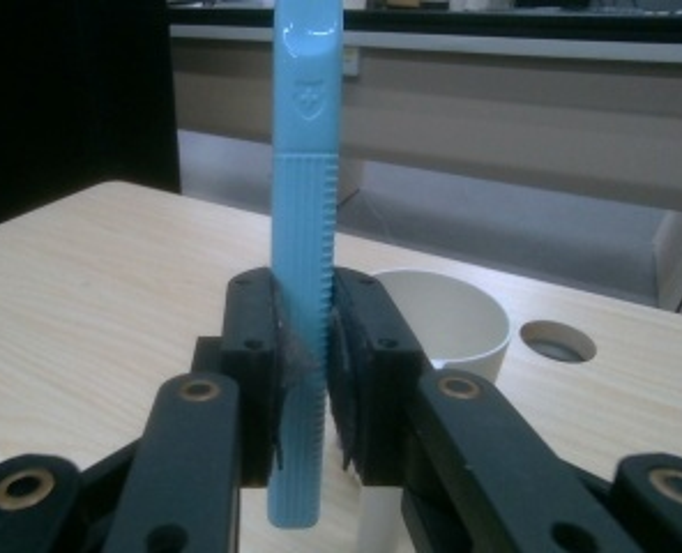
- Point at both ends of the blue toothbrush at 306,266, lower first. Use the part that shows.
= 302,528 and 309,0
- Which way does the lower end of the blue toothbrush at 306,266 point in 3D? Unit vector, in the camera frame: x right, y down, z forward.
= [-0.03, 0.97, 0.24]
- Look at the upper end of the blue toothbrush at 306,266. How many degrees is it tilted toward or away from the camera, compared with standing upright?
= 18 deg away
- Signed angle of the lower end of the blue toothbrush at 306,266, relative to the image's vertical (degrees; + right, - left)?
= -1
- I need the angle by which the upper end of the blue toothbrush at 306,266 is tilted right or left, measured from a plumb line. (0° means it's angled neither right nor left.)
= 2 deg left
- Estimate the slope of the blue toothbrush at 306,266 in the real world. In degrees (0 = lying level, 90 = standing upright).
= 72 deg
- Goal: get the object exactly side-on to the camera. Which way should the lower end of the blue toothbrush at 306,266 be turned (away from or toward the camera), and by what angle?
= turn it 17 deg toward the camera
